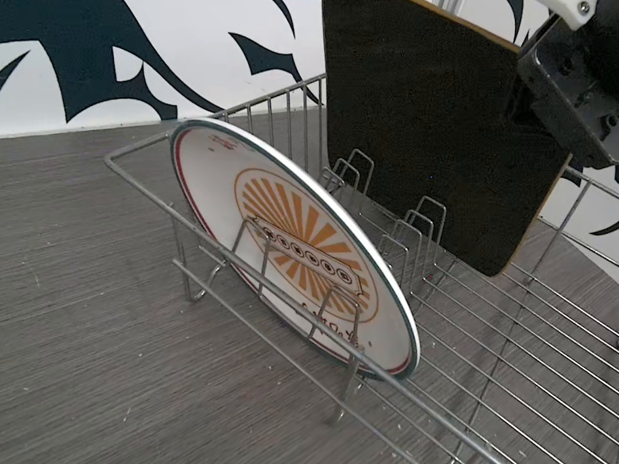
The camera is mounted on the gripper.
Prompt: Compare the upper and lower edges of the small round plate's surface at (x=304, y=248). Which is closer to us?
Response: the upper edge

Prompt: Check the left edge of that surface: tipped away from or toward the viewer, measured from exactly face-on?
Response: away from the viewer

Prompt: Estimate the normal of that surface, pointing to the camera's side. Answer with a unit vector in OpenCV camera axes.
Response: x=-0.66, y=0.63, z=-0.41

